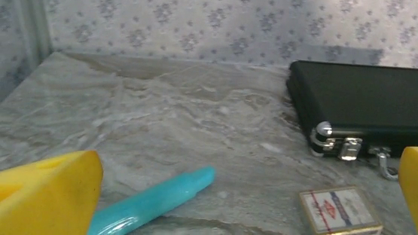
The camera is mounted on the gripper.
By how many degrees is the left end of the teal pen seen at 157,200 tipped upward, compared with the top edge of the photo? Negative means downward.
-25

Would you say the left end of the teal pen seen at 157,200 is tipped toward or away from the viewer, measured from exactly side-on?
Toward

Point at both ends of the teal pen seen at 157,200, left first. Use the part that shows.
87,233 and 216,172

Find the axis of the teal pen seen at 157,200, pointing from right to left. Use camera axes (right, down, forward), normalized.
[-0.83, 0.26, -0.50]

